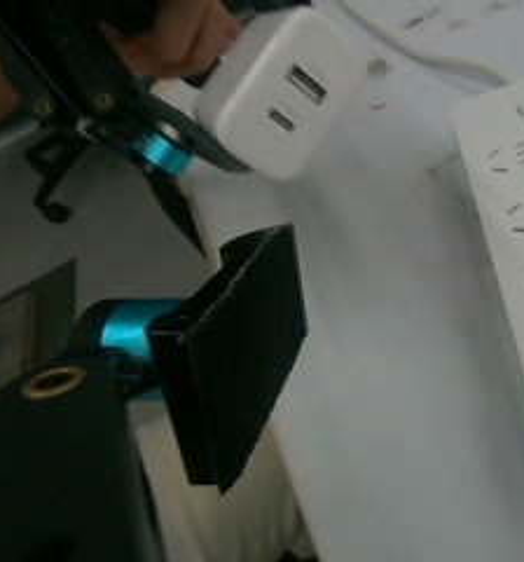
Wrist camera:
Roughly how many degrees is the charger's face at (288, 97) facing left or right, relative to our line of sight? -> 11 deg right.
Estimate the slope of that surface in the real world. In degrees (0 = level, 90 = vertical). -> 70 deg.
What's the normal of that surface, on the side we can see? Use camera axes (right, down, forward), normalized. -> (0.15, 0.31, -0.94)
